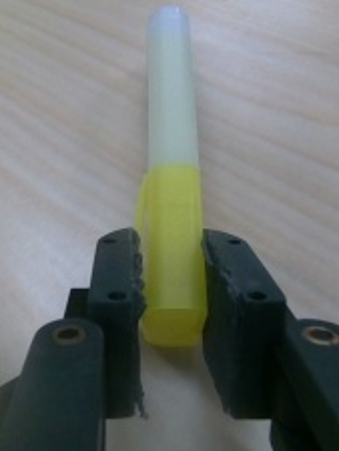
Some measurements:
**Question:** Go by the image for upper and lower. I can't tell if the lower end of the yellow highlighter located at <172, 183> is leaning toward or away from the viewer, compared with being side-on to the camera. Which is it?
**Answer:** toward

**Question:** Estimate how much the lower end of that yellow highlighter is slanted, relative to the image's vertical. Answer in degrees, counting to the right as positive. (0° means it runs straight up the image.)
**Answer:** 1

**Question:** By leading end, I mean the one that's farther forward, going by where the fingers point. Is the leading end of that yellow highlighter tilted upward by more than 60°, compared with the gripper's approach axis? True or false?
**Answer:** false

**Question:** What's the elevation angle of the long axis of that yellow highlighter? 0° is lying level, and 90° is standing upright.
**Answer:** 4°

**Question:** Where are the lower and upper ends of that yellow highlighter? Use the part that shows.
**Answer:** <174, 345> and <170, 6>

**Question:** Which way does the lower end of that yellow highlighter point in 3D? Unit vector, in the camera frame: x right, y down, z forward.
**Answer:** x=0.01, y=0.86, z=-0.50

